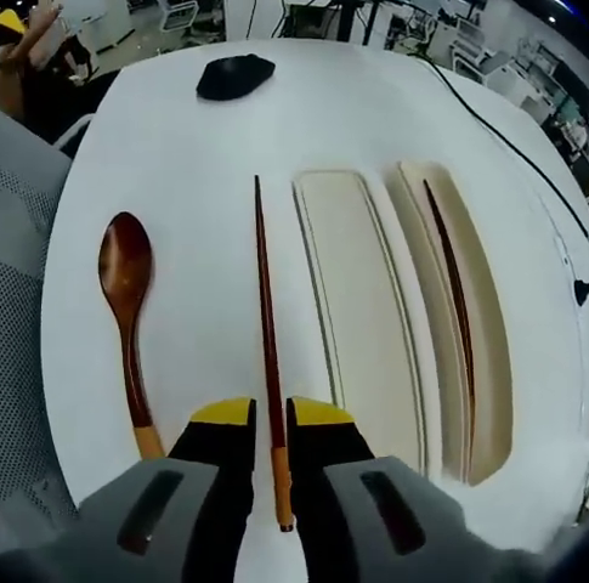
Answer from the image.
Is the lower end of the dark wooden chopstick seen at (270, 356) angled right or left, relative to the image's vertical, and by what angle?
5° right.
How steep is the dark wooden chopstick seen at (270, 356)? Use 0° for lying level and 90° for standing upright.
1°.
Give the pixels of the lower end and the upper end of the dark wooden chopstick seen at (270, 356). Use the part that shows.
(285, 531) and (255, 176)
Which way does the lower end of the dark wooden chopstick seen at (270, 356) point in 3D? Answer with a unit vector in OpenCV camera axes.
(0.11, 0.95, -0.29)
